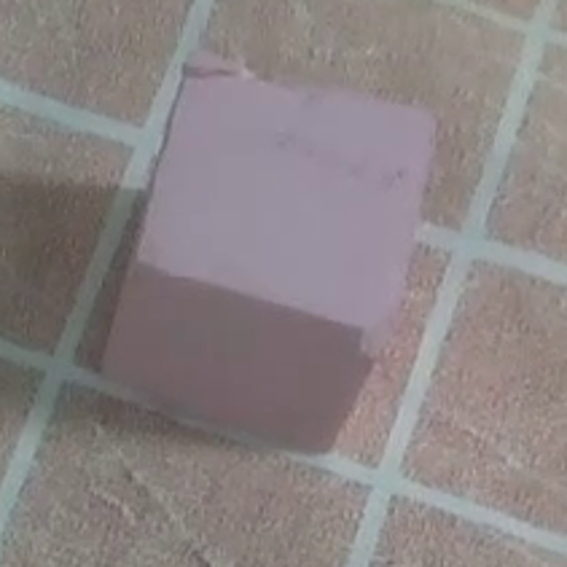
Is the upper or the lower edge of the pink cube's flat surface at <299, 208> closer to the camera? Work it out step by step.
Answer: Normal (right, down, forward): (0.21, -0.51, -0.83)
Result: Lower.
